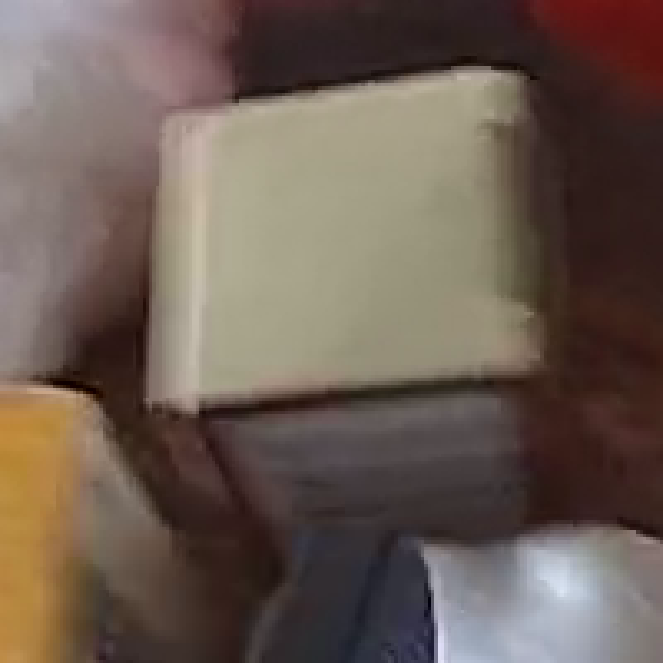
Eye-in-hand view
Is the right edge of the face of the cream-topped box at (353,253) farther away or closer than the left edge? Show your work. Normal (right, down, forward): [-0.22, -0.50, -0.84]
Result: closer
